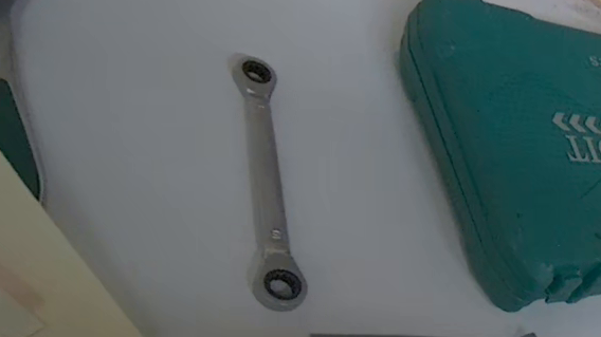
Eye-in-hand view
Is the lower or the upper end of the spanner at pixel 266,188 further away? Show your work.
Ends: lower 281,310; upper 251,57
Axis, upper to lower (right, down, forward): (0.05, 0.82, -0.57)
Result: the upper end
